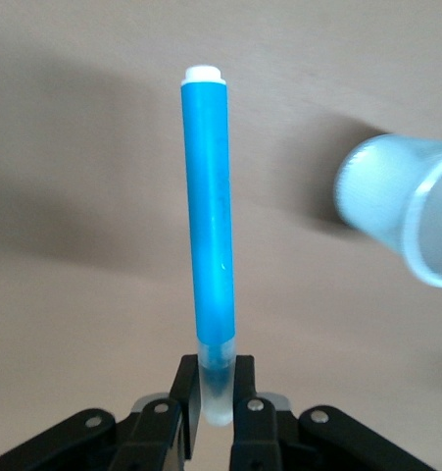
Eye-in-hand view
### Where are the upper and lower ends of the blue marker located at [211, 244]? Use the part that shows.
[203, 66] and [220, 425]

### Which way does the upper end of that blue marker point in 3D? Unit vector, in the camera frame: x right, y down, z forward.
[-0.04, -0.96, -0.26]

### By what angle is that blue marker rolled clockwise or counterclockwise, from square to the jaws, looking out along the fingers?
1 degree CCW

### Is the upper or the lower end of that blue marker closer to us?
Upper

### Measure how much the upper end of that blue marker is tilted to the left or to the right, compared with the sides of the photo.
3 degrees left

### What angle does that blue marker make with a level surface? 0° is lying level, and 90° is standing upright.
6 degrees

